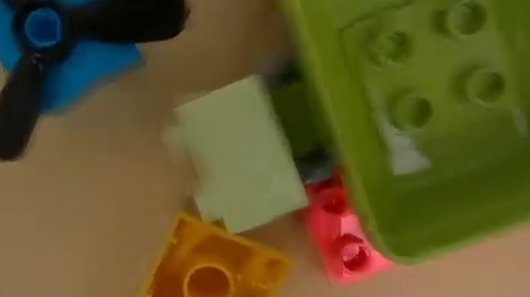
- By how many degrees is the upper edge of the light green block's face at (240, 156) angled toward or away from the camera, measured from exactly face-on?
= toward the camera by 3°
